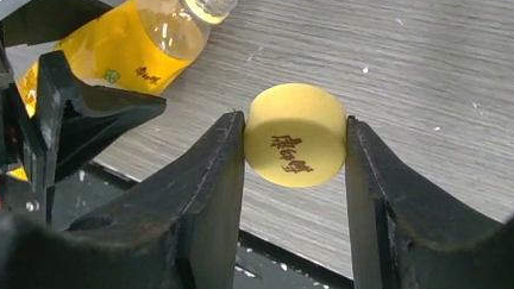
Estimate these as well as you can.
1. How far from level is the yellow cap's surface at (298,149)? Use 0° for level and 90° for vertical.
35 degrees.
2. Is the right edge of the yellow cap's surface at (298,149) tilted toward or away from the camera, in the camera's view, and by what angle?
Toward the camera by 6 degrees.
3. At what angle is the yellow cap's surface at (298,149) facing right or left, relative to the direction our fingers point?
Left by 3 degrees.
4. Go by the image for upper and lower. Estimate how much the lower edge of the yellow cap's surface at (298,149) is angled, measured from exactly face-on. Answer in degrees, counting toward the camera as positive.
-43
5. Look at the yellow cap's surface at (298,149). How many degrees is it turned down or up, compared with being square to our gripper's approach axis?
Up by 16 degrees.
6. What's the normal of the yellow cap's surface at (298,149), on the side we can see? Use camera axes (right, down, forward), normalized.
[-0.13, 0.67, -0.73]
